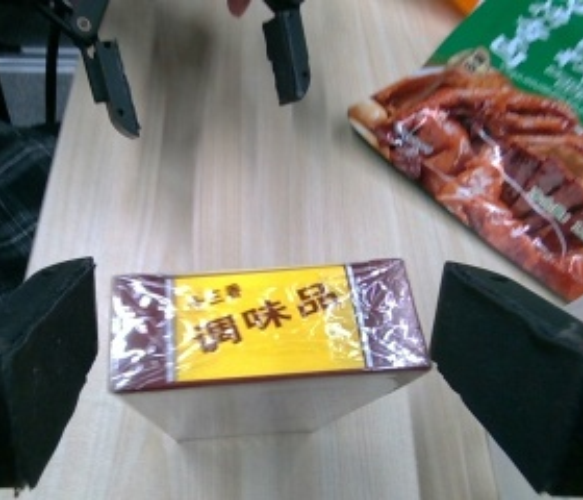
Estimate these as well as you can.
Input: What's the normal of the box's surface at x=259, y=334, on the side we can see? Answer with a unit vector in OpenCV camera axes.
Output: [0.14, -0.42, -0.89]
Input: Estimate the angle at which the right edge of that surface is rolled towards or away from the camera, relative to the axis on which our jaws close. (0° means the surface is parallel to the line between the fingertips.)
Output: 0°.
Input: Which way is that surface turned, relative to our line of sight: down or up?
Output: Up.
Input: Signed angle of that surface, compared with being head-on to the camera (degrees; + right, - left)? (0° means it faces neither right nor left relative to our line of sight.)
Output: 5
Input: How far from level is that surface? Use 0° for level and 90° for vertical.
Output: 2°.
